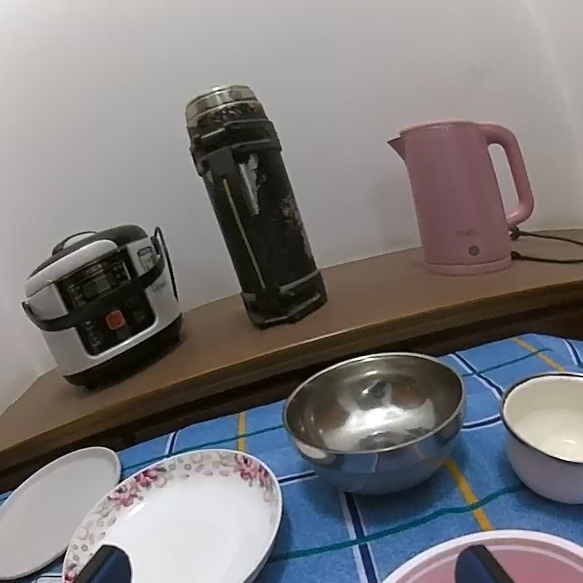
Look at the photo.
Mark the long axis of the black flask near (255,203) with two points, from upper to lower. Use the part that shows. (216,87) and (293,322)
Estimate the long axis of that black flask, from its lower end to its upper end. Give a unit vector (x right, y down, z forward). [-0.27, -0.94, -0.19]
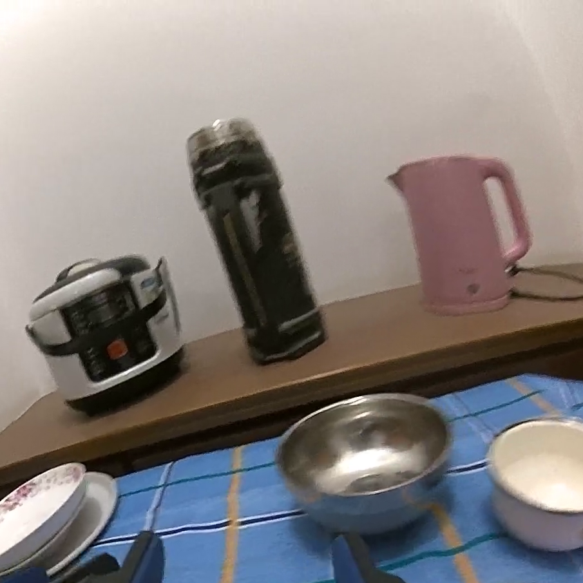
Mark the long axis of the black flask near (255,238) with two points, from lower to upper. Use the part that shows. (290,359) and (215,121)
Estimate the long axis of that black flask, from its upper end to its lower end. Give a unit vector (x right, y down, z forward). [0.25, 0.96, 0.11]
